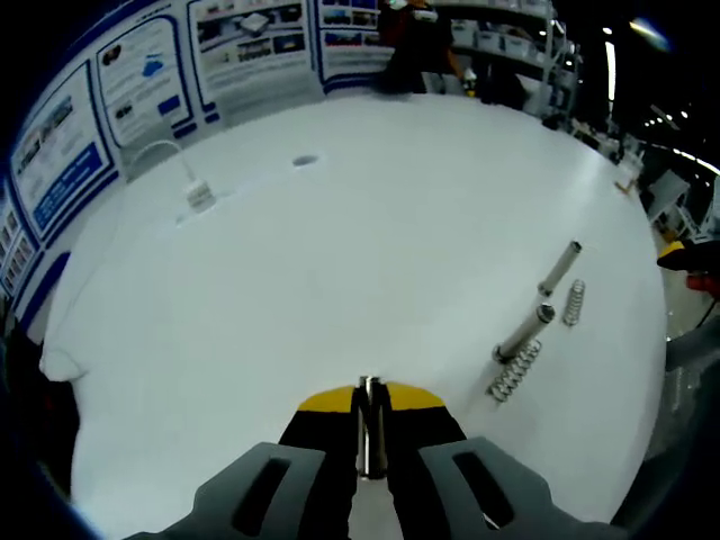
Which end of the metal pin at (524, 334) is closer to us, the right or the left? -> right
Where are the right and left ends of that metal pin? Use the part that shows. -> (551, 305) and (496, 360)
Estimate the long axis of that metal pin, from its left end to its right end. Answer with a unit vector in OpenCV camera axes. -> (-0.05, -0.66, -0.75)
